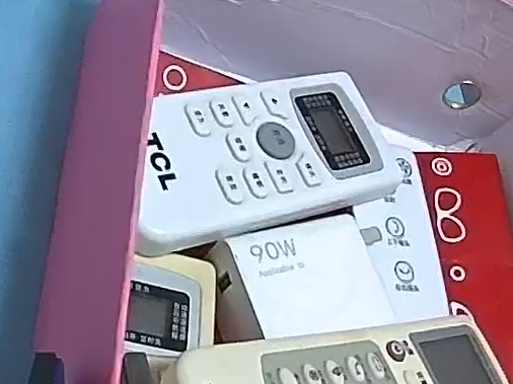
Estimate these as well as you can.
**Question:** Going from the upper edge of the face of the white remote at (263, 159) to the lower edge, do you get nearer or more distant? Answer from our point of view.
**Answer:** Nearer.

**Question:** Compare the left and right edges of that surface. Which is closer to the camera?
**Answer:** The left edge.

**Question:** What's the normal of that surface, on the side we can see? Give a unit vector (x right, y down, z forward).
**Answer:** x=0.42, y=-0.35, z=-0.84

